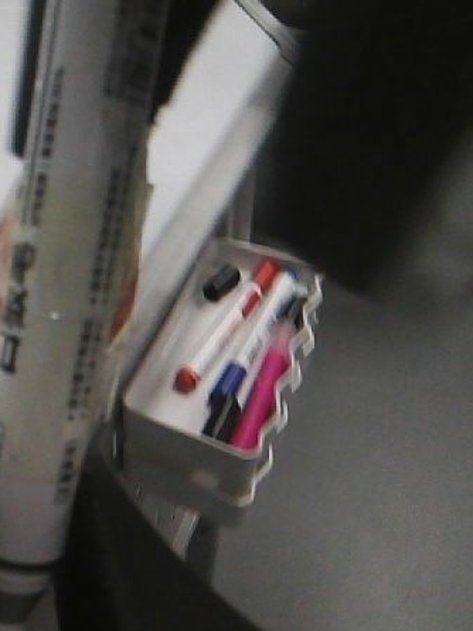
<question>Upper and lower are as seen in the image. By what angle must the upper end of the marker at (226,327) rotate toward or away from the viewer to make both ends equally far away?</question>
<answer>Turn it toward the viewer by 46 degrees</answer>
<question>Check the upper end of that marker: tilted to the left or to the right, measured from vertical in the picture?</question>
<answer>To the right</answer>
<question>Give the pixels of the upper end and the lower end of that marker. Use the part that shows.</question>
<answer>(275,263) and (178,390)</answer>
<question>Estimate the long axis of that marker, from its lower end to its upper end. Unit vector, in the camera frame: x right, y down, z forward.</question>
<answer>(0.41, -0.56, 0.72)</answer>
